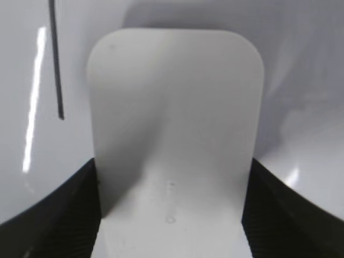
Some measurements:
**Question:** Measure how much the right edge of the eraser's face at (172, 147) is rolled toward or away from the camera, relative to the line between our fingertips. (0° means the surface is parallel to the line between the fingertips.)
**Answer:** toward by 3 degrees

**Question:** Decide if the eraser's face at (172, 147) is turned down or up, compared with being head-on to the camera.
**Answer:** down

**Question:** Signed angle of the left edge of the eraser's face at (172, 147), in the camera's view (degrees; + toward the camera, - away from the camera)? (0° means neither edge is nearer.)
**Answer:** -1

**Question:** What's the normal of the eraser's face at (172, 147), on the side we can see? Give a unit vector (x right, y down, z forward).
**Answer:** (-0.02, 0.39, -0.92)

